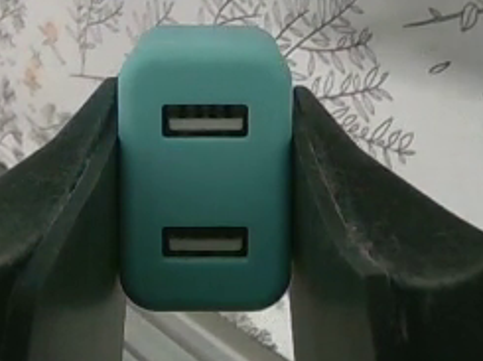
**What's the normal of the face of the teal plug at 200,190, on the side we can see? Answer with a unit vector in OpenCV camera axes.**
x=0.01, y=0.22, z=-0.98

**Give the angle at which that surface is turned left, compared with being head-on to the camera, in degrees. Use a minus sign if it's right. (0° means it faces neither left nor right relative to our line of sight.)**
3

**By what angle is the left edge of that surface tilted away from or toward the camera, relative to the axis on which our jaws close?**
1 deg away

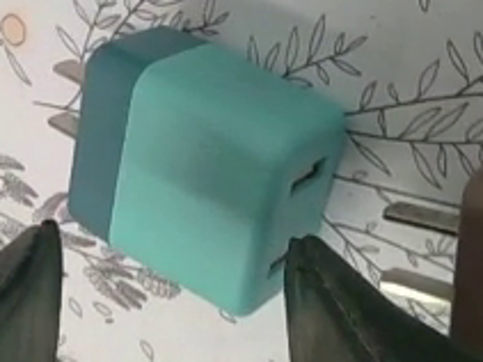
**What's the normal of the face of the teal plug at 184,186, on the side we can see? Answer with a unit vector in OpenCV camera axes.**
x=-0.53, y=0.31, z=-0.79

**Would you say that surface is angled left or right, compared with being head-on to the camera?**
left

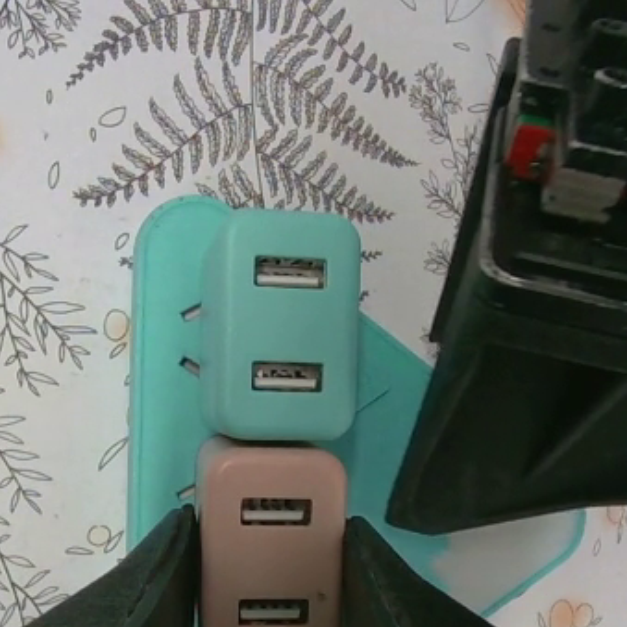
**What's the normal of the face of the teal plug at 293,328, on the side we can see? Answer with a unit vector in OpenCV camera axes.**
x=0.14, y=-0.22, z=-0.96

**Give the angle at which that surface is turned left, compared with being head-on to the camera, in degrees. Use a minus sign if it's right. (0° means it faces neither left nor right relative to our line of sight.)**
-7

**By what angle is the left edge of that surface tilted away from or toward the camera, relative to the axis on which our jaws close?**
6 deg toward

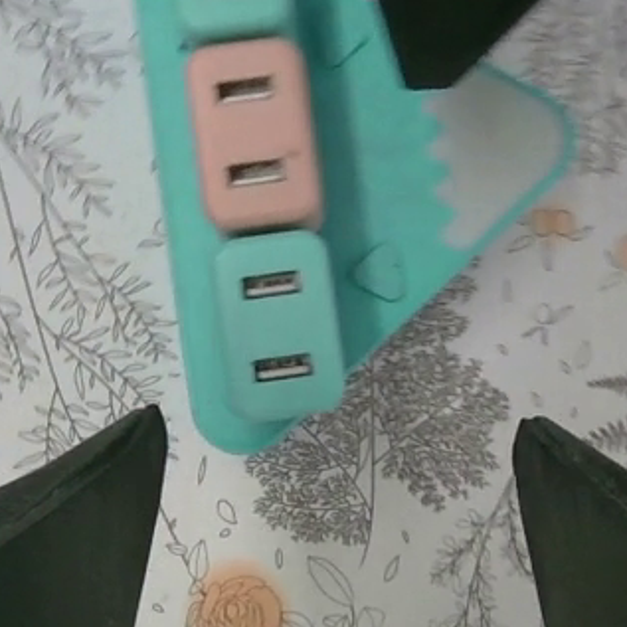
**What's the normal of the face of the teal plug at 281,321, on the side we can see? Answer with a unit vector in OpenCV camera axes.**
x=0.00, y=0.08, z=-1.00

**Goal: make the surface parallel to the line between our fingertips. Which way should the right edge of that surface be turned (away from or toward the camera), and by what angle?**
turn it 3 deg toward the camera

